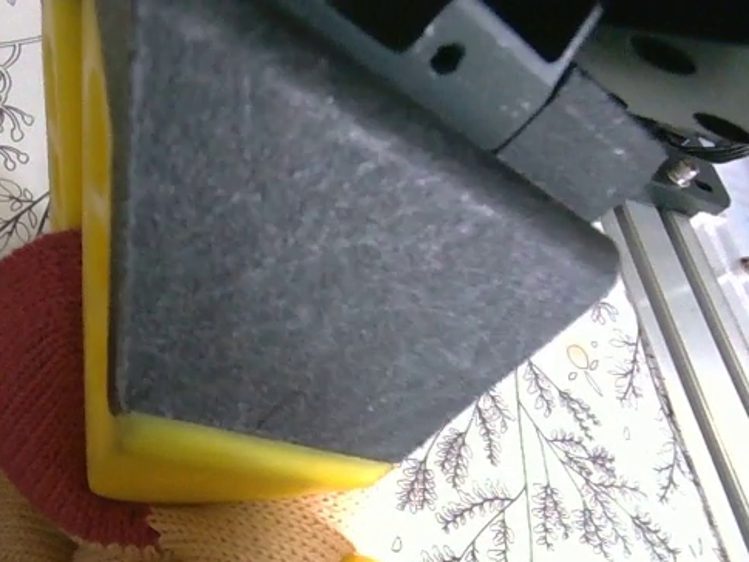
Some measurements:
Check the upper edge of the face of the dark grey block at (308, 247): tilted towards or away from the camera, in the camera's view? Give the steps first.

Normal (right, down, forward): (0.44, 0.53, -0.73)
Result: towards the camera

